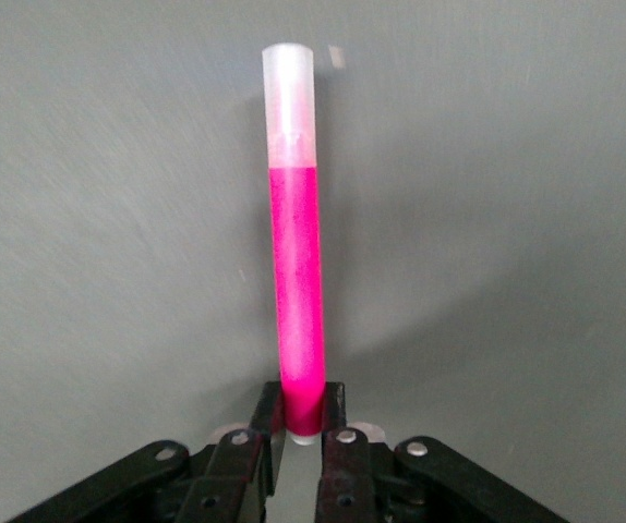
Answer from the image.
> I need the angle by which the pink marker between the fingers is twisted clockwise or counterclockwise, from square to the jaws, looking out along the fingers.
1 degree counterclockwise.
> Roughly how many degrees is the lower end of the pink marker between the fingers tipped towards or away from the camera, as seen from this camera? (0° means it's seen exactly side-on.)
5 degrees away.
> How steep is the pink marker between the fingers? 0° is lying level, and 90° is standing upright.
4 degrees.
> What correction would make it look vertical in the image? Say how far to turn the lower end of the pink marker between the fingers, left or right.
Turn it 3 degrees left.
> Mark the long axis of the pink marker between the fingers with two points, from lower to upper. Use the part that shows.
[305, 442] and [287, 44]
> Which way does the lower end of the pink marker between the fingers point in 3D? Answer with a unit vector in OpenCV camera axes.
(0.04, 0.99, 0.11)
